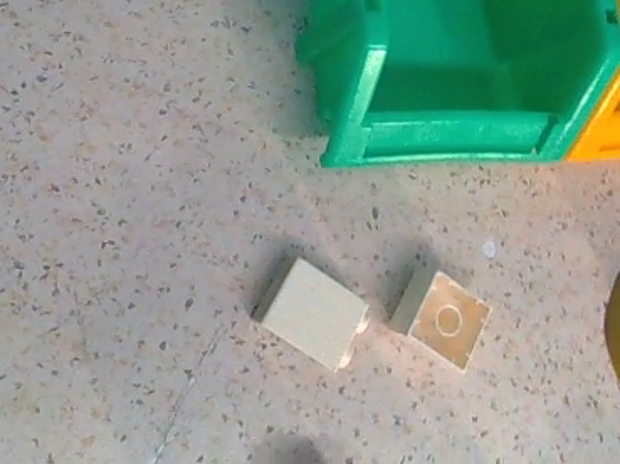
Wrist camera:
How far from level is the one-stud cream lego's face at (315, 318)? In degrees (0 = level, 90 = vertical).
1 degree
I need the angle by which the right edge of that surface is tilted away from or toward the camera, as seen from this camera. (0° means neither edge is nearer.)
away by 20 degrees
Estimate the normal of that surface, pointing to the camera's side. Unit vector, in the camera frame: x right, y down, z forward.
x=0.33, y=0.00, z=-0.95
